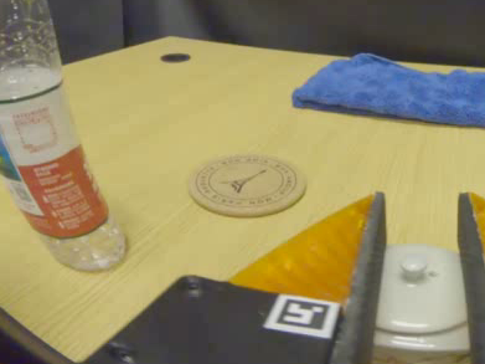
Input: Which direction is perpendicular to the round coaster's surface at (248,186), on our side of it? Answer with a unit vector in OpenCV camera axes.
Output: [-0.08, -0.84, -0.54]
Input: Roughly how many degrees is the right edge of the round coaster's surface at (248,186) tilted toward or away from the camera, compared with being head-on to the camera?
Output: toward by 8°
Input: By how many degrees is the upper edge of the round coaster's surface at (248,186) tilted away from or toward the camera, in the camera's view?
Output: away by 57°
